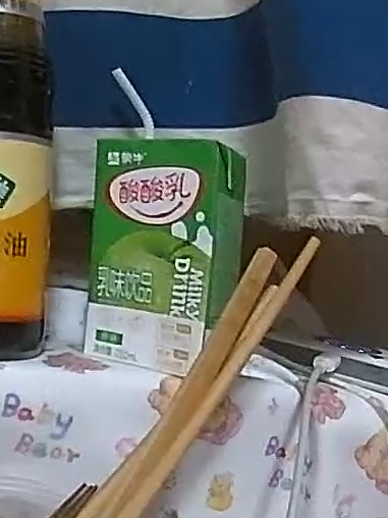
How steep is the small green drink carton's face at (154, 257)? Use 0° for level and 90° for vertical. 90 degrees
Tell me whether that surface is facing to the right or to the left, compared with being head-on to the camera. To the left
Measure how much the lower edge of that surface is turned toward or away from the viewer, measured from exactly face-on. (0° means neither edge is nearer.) 4 degrees toward the viewer
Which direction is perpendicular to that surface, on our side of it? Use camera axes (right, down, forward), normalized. (-0.38, -0.07, -0.92)
